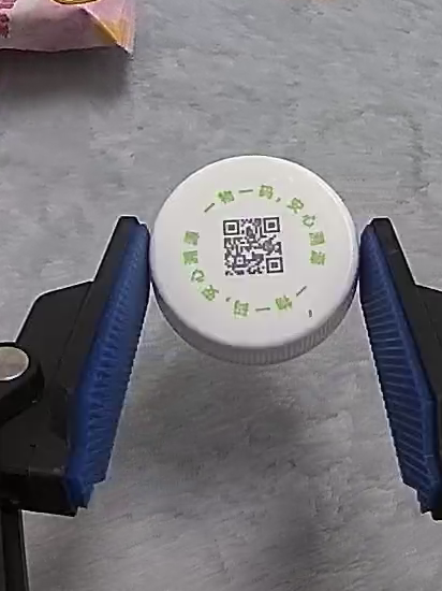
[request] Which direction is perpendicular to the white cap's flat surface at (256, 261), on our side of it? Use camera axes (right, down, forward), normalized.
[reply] (-0.04, -0.25, -0.97)
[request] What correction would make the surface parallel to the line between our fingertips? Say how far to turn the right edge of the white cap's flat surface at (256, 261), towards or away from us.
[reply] 0°.
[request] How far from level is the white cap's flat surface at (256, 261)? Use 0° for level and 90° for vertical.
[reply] 11°.
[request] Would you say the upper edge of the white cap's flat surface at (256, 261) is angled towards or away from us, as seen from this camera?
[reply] Away from us.
